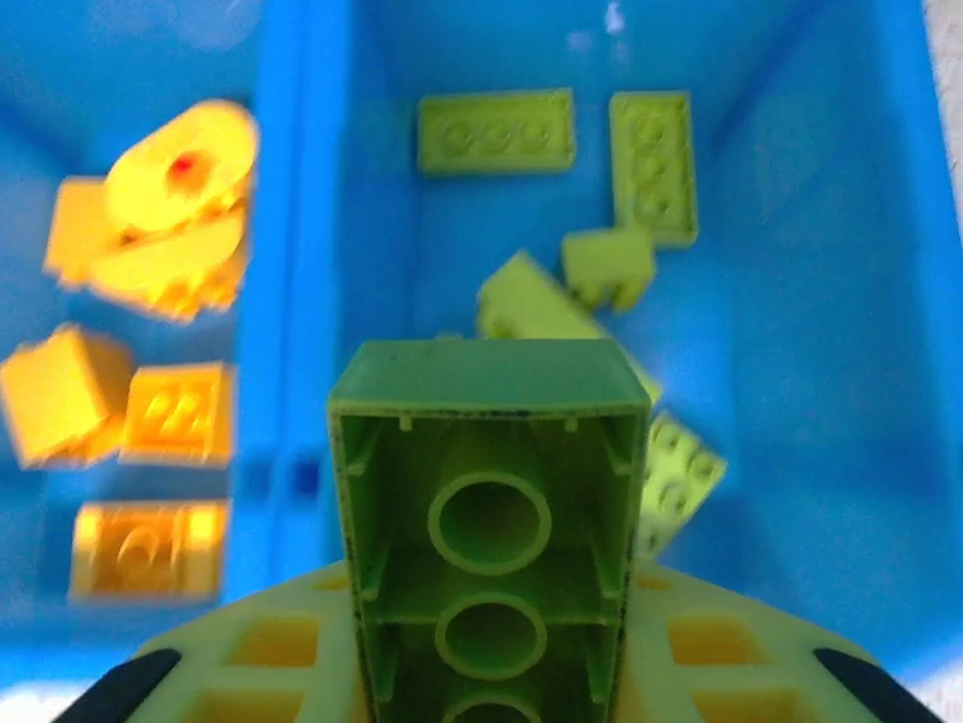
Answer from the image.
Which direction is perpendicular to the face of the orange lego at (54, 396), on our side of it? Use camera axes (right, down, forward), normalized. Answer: (-0.03, -0.20, -0.98)
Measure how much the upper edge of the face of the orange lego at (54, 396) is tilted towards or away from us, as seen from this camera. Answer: Away by 11°
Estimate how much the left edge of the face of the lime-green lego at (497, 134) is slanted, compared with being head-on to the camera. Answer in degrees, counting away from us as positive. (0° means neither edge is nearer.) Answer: 0
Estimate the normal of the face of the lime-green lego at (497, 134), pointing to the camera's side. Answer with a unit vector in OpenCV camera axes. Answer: (-0.03, 0.07, -1.00)
